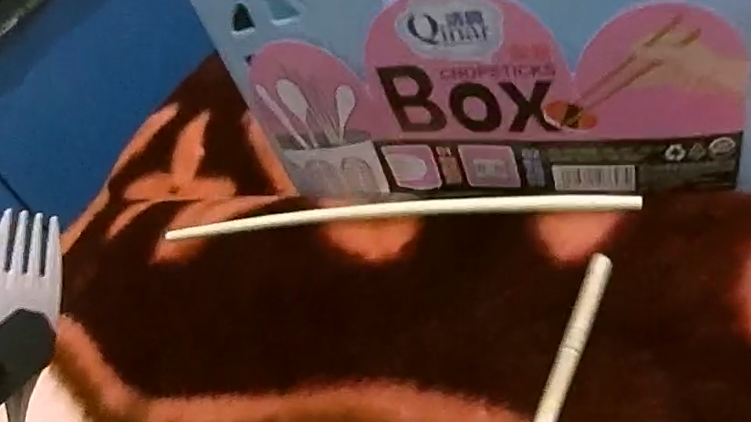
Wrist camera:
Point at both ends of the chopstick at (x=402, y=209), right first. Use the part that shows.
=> (x=642, y=202) and (x=165, y=234)
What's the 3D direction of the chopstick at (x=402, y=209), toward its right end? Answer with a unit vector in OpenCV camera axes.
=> [0.89, -0.06, -0.46]
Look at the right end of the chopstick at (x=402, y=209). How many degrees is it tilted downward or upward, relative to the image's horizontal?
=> up by 4°
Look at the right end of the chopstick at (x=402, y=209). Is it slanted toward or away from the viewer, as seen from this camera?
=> toward
